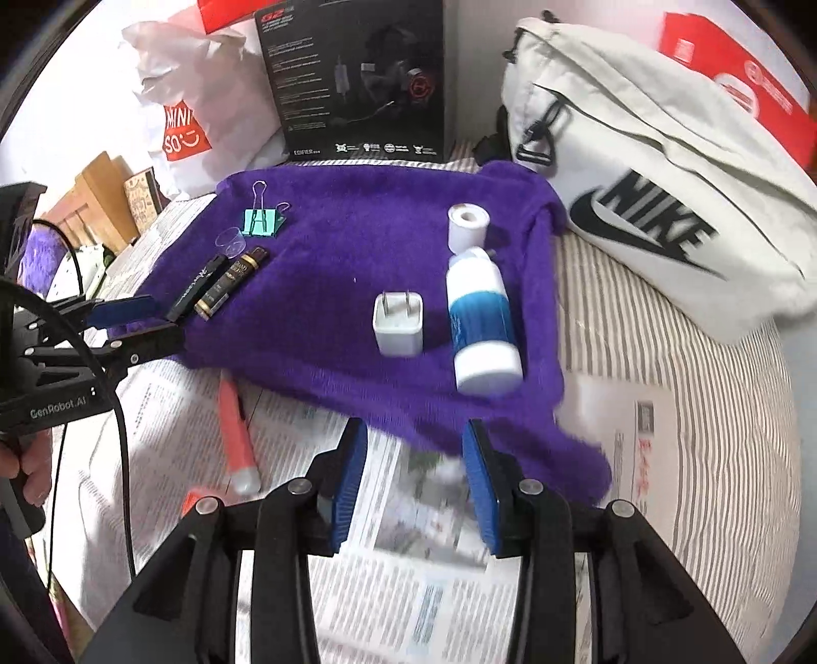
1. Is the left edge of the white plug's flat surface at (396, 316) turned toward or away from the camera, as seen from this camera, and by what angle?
Away by 8 deg
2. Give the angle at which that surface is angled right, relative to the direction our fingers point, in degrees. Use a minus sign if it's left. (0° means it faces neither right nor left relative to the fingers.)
-5
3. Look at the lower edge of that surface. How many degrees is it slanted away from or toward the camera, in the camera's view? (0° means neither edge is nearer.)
Toward by 33 deg
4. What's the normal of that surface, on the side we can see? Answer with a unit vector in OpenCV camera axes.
x=-0.08, y=-0.50, z=-0.86
